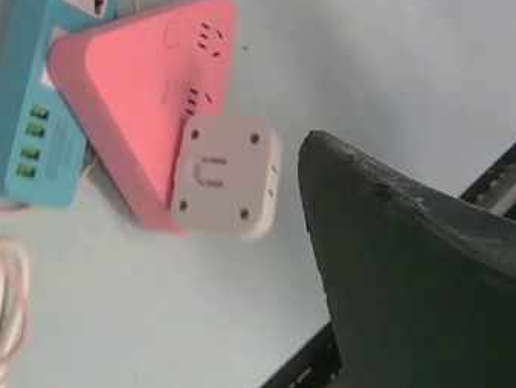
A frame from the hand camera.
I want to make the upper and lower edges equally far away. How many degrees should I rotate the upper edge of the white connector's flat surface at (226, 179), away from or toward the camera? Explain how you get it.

Normal (right, down, forward): (-0.38, -0.11, -0.92)
Result: Turn it toward the camera by 8°.

